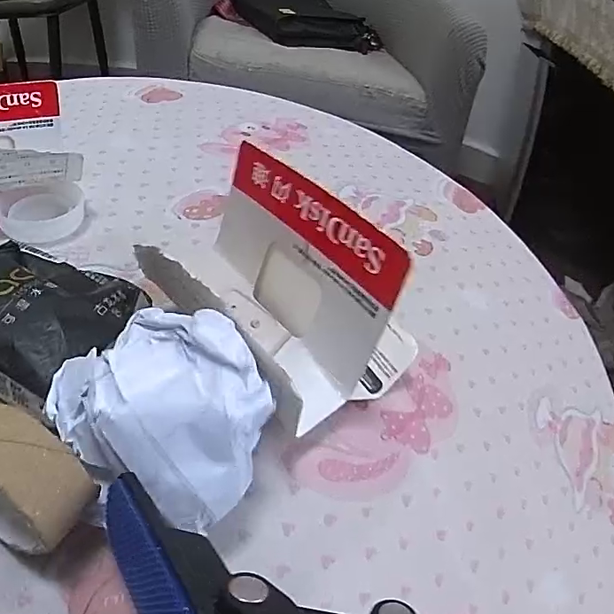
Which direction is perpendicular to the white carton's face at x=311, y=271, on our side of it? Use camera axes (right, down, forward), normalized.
[-0.62, 0.31, -0.72]
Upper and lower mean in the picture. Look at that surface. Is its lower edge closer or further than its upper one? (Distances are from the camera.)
further
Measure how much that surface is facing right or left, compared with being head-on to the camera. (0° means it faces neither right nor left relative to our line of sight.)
40 degrees left
